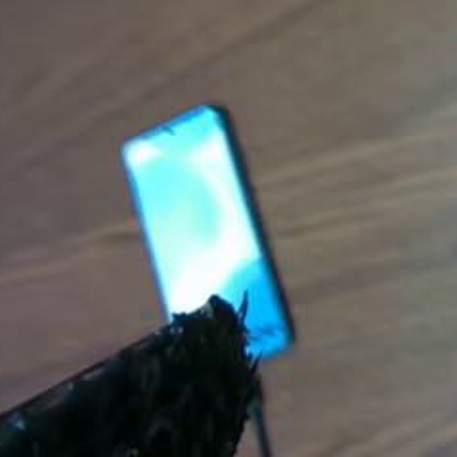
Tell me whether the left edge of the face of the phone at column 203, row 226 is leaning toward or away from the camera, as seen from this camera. Away from the camera
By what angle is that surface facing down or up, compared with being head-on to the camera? 3 degrees down
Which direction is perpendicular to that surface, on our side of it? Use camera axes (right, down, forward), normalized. x=-0.63, y=0.05, z=-0.77
